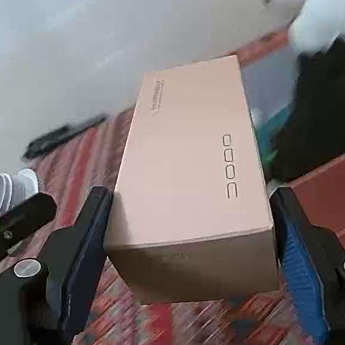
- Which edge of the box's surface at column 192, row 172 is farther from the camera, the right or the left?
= The left edge
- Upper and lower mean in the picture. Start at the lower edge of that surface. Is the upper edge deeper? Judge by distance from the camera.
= Yes
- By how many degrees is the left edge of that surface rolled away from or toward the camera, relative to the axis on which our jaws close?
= Away from the camera by 13°
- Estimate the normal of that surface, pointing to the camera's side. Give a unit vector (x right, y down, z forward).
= (-0.25, -0.72, -0.64)
